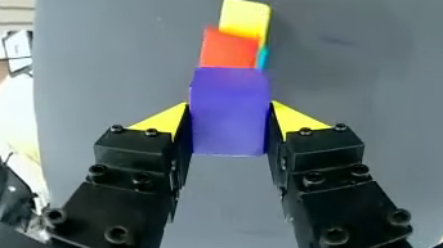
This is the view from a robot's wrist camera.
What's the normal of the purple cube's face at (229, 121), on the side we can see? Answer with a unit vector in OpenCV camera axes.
[-0.08, 0.57, -0.82]
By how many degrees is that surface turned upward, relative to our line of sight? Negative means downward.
-34
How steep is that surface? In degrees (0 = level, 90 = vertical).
15 degrees
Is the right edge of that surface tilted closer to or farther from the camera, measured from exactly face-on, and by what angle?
4 degrees closer to the camera
